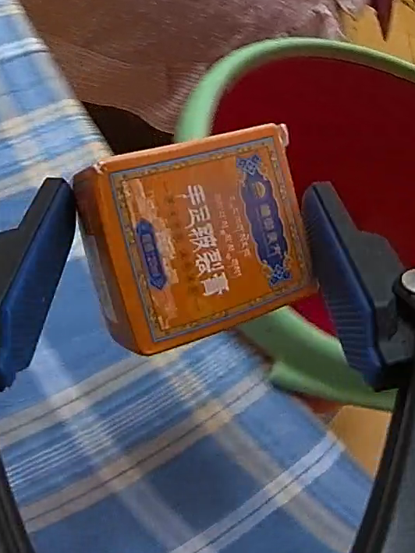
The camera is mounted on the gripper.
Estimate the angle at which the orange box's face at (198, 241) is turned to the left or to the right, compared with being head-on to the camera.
19° right.

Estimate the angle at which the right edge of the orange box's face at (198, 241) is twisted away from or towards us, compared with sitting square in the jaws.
17° away.

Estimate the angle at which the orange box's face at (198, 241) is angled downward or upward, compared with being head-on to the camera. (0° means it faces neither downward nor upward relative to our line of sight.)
0°.

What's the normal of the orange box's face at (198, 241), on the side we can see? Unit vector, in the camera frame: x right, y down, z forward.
x=0.34, y=0.06, z=-0.94

